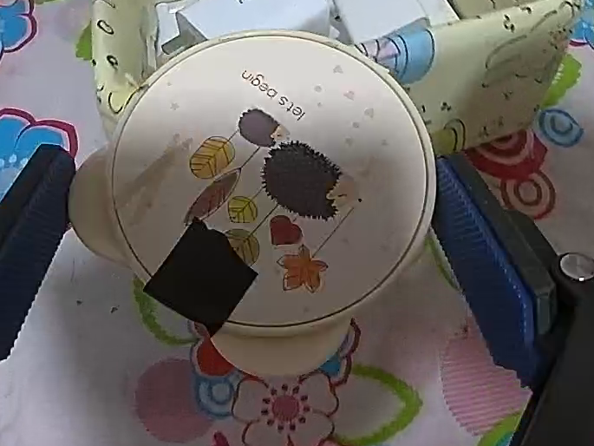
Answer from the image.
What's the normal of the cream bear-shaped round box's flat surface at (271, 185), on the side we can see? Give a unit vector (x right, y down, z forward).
[0.07, -0.24, -0.97]
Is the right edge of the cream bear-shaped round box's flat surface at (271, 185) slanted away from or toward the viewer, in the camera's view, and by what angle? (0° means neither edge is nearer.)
away from the viewer by 2 degrees
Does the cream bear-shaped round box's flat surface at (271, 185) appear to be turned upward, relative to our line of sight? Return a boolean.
true
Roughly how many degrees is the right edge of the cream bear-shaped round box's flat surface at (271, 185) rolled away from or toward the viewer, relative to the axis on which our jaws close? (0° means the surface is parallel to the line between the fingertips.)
toward the viewer by 1 degree
